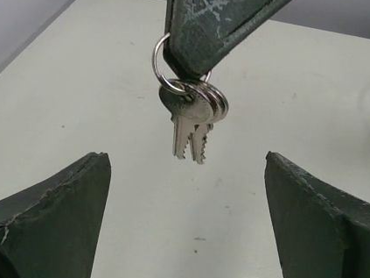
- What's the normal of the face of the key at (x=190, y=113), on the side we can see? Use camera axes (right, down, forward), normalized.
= (-0.27, 0.64, -0.72)
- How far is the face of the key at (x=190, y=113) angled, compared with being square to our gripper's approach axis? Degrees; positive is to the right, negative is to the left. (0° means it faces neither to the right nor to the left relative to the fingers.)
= -15
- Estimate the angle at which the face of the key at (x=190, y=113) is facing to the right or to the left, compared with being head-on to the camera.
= left by 19°
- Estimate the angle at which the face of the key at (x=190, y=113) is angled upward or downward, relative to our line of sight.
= down by 37°
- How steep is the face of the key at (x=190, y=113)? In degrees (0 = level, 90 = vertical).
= 78°
